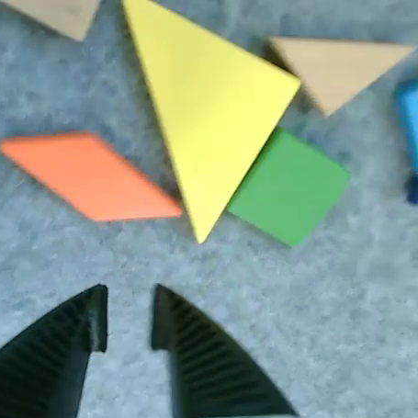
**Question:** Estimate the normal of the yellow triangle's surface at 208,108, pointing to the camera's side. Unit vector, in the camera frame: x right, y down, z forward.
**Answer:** x=0.13, y=0.36, z=-0.92

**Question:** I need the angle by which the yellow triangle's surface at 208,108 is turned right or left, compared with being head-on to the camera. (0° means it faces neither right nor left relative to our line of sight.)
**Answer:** 8 deg right

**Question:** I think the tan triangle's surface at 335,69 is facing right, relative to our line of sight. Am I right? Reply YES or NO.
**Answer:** YES

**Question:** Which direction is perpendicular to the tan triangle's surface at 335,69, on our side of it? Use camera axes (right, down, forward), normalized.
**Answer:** x=0.15, y=0.40, z=-0.91

